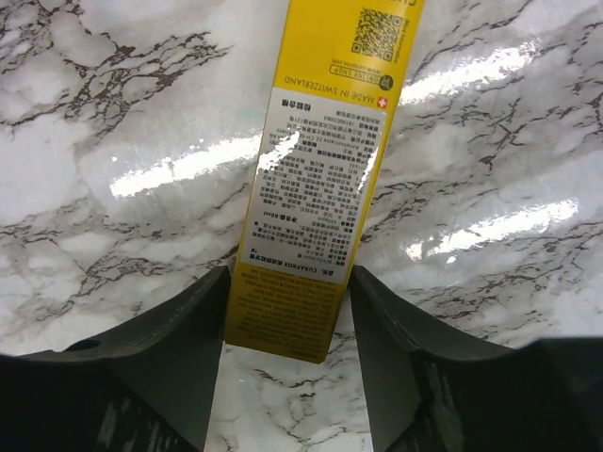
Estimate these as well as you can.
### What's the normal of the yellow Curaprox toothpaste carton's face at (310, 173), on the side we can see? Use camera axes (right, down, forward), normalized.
x=-0.05, y=0.33, z=-0.94

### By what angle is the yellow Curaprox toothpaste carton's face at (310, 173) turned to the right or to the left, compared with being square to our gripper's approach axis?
3° to the left

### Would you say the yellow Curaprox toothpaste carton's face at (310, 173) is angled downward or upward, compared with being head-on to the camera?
Downward

